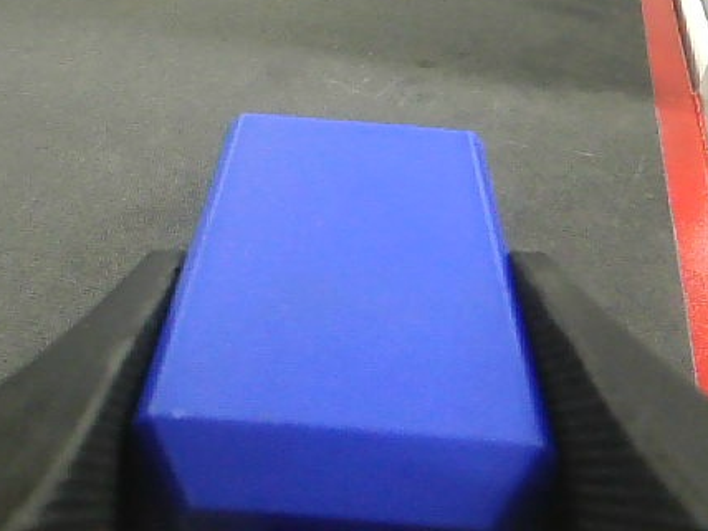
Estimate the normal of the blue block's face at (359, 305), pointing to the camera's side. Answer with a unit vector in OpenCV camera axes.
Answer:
(0.08, -0.81, -0.58)
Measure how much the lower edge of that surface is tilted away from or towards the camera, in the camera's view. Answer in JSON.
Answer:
{"direction": "towards", "degrees": 52}
